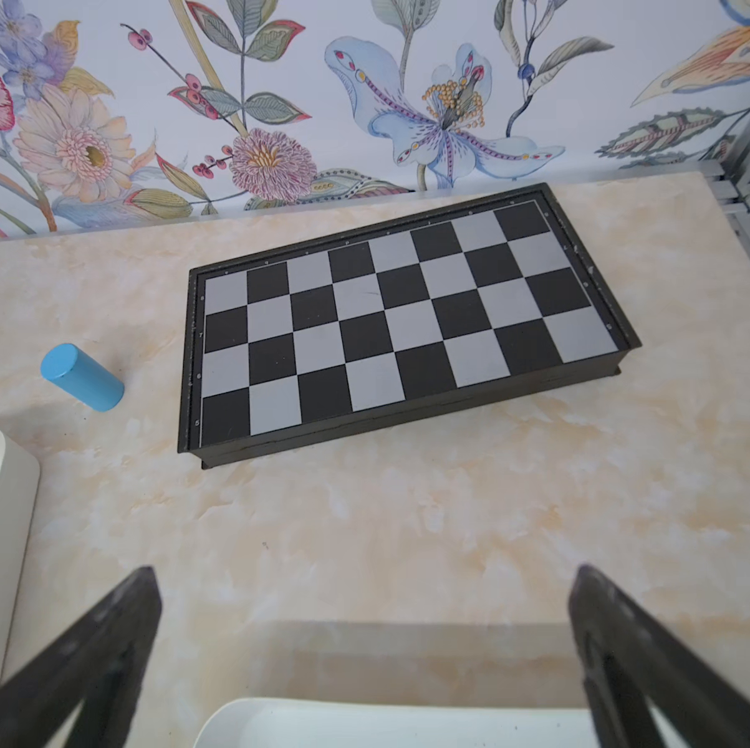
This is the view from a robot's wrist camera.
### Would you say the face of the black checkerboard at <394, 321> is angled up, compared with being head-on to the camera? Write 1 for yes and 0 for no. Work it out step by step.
Normal (right, down, forward): x=-0.11, y=-0.46, z=-0.88
Result: 1

